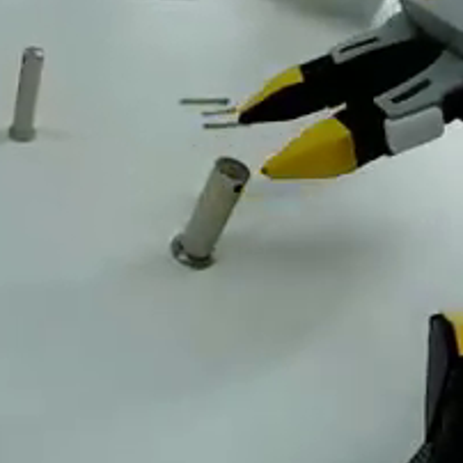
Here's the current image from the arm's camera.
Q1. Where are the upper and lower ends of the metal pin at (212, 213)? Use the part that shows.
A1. (238, 160) and (185, 265)

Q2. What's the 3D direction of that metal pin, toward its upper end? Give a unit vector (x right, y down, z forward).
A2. (0.38, -0.69, -0.62)

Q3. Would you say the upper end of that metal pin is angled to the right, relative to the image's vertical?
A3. yes

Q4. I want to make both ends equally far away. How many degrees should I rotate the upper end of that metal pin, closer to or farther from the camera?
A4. turn it farther from the camera by 38°

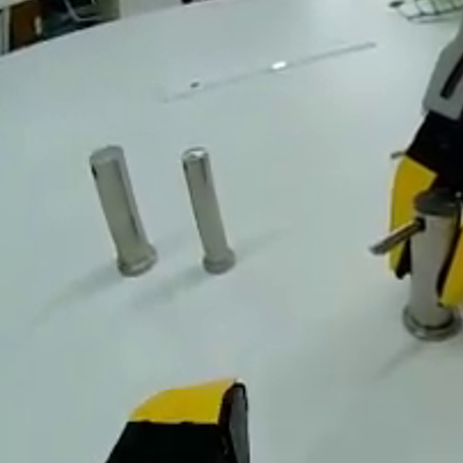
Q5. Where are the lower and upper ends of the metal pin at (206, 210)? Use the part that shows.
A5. (222, 272) and (194, 148)

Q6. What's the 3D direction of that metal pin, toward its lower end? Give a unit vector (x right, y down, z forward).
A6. (0.19, 0.82, 0.53)

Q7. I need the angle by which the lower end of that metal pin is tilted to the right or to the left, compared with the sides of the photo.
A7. to the right by 13°

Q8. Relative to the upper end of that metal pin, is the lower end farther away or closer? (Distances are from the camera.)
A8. farther away

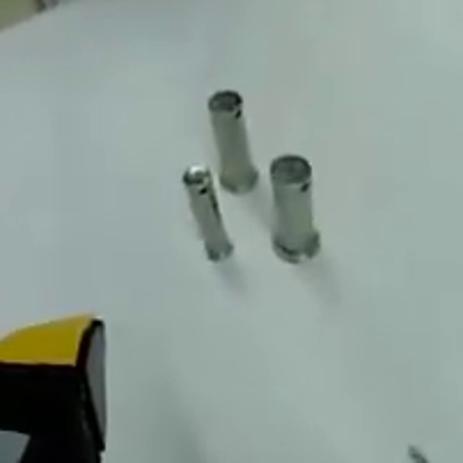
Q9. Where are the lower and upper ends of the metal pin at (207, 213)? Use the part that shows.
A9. (222, 259) and (193, 167)

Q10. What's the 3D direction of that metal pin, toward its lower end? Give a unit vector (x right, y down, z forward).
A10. (0.16, 0.59, 0.79)

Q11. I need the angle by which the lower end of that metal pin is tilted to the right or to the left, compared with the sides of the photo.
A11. to the right by 17°

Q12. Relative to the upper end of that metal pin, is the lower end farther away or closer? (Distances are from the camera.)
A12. farther away

